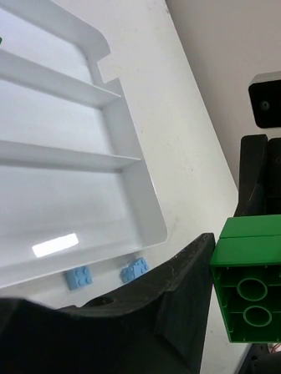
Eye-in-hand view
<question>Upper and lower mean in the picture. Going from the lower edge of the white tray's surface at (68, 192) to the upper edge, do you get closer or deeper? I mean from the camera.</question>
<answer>deeper</answer>
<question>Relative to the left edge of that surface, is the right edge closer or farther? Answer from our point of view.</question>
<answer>farther</answer>
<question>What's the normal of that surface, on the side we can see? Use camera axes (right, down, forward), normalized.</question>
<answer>[0.75, -0.34, -0.57]</answer>
